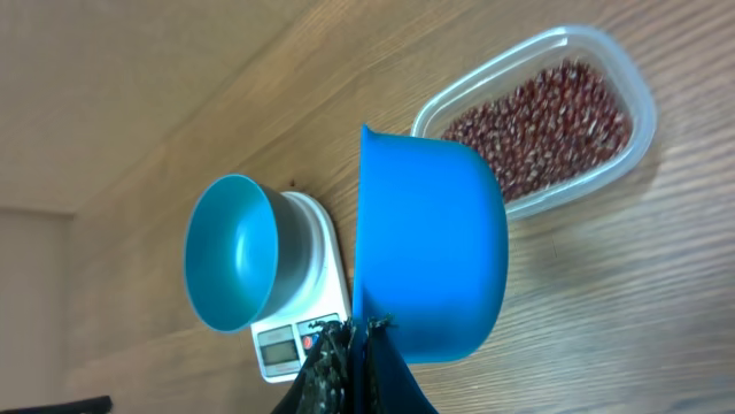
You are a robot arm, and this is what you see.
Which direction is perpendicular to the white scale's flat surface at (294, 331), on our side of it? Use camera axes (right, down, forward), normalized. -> (-0.54, -0.02, -0.84)
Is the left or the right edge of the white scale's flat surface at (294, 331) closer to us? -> right
